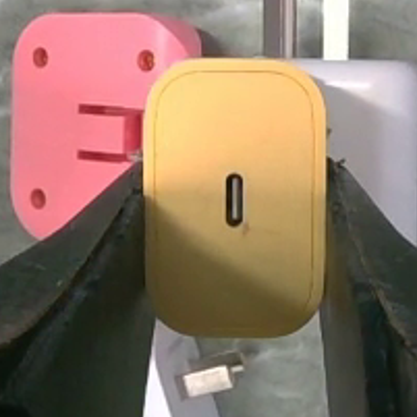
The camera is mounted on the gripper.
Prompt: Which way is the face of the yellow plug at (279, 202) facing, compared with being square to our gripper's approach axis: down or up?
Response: Up

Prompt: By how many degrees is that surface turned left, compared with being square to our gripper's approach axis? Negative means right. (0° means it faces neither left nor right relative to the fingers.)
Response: 2

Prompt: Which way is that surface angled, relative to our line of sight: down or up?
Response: Down

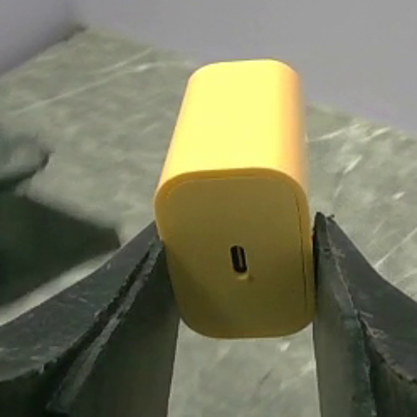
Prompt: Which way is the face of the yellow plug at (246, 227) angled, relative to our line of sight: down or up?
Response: Down

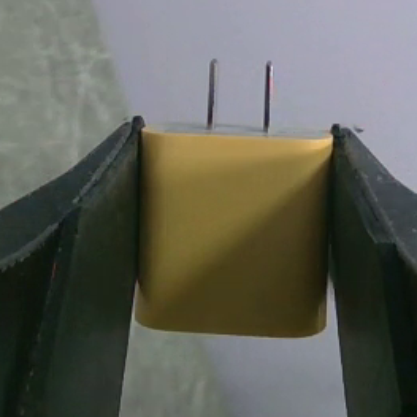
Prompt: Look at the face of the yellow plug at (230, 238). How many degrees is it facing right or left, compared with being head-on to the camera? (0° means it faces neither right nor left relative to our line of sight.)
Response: Left by 4°

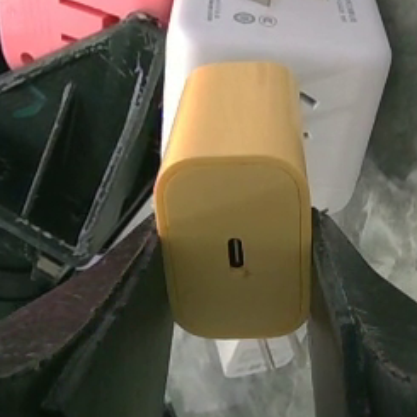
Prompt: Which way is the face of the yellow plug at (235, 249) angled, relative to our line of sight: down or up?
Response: Down

